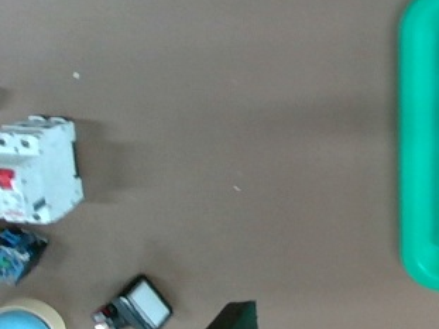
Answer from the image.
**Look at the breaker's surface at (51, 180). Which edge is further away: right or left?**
the right edge

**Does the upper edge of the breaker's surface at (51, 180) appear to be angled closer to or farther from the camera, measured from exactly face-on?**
closer to the camera

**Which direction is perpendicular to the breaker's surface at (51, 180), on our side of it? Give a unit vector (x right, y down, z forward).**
x=0.93, y=0.09, z=-0.36

